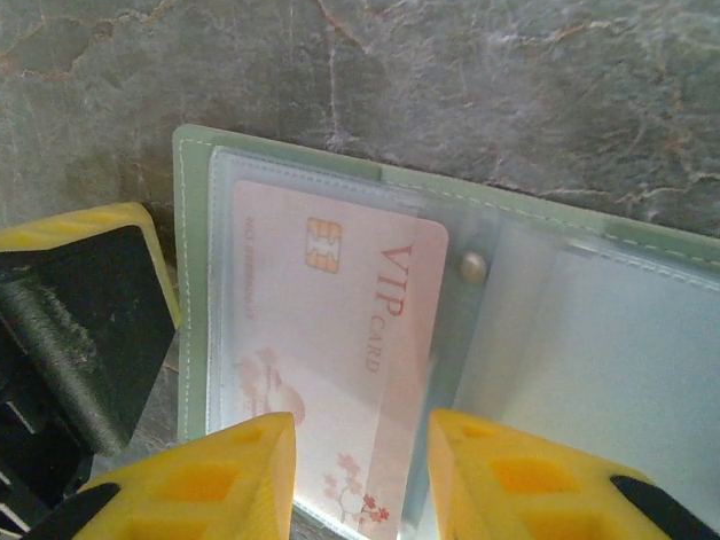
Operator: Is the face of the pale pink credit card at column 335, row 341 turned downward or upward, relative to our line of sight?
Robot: downward
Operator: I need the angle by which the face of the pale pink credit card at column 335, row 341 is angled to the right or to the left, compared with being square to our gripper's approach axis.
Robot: to the left by 28°
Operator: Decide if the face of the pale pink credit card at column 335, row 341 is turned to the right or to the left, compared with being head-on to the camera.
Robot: to the left
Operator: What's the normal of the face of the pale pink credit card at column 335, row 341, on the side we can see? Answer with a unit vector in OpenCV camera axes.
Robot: x=-0.46, y=0.25, z=-0.85
